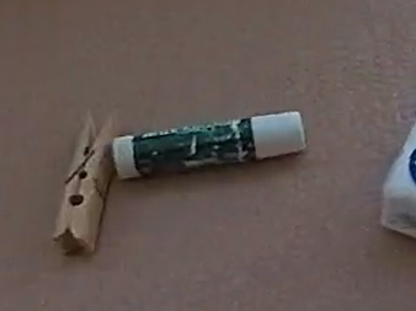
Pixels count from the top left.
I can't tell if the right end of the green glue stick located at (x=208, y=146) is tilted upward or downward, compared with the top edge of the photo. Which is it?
Upward
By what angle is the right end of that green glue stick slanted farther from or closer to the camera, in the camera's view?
1 degree closer to the camera
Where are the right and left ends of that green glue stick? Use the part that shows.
(x=304, y=132) and (x=113, y=161)
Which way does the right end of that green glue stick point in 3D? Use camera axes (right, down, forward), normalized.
x=0.99, y=-0.15, z=-0.01
